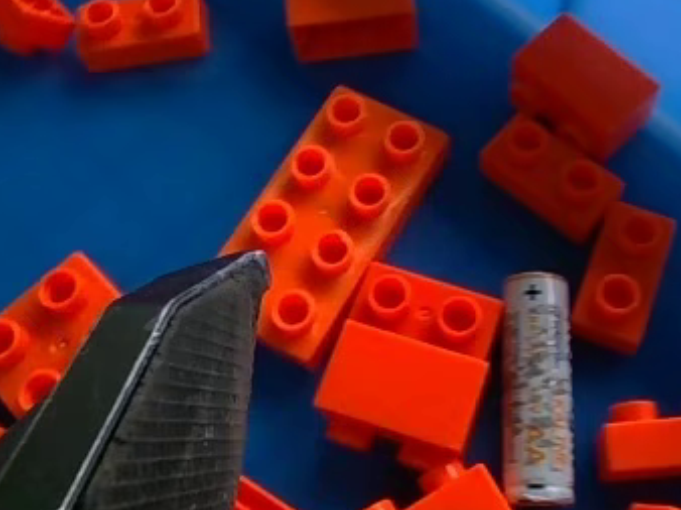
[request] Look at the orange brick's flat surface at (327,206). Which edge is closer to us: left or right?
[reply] the right edge
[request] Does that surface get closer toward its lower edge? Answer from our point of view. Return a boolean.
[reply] true
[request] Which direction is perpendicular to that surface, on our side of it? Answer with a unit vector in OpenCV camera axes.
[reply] x=-0.13, y=-0.42, z=-0.90
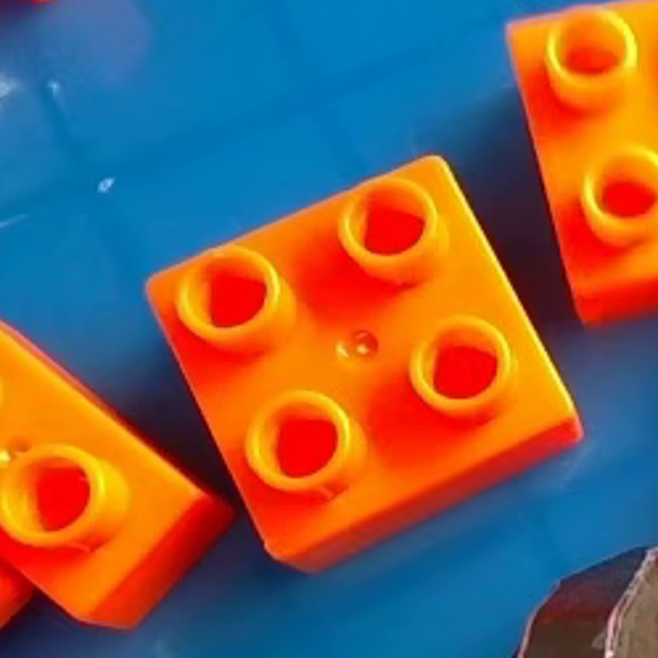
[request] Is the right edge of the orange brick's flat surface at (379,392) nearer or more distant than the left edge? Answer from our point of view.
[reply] nearer
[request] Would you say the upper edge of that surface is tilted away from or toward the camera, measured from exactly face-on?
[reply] away from the camera
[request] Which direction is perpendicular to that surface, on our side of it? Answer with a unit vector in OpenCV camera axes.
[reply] x=-0.33, y=-0.33, z=-0.89
